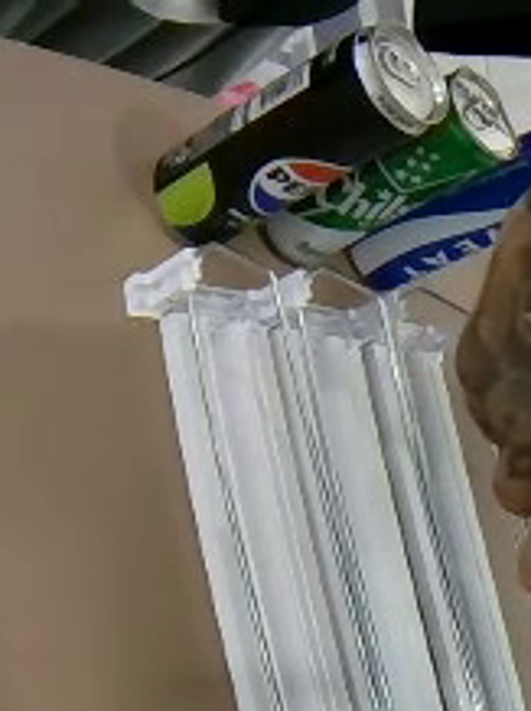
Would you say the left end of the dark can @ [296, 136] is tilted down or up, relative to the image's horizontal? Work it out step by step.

Ends: left [168, 225]; right [430, 55]
Result: down

